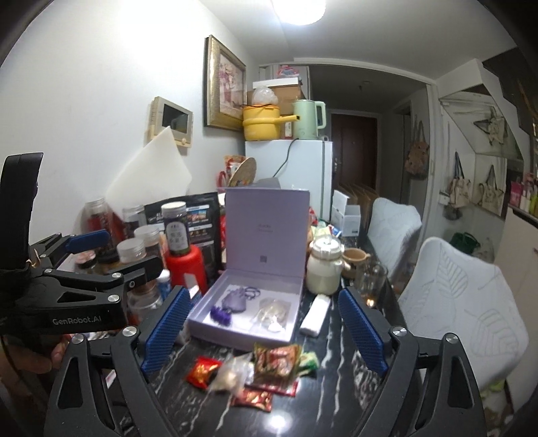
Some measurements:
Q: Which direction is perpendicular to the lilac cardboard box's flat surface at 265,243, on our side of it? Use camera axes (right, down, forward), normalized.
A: (-0.24, 0.15, -0.96)
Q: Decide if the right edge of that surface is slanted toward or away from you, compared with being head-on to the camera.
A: Toward
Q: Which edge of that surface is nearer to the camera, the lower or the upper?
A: Upper
